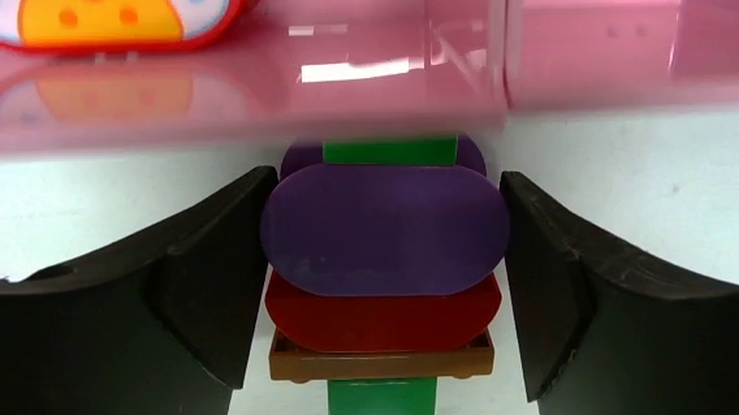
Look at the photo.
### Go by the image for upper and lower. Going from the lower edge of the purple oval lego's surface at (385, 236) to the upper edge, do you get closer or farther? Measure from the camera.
closer

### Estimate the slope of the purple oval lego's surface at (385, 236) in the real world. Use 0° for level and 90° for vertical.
10°

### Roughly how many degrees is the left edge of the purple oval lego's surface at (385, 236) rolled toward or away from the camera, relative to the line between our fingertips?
3° toward the camera

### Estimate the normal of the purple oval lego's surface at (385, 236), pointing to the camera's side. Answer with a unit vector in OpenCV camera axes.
x=-0.03, y=0.38, z=-0.93

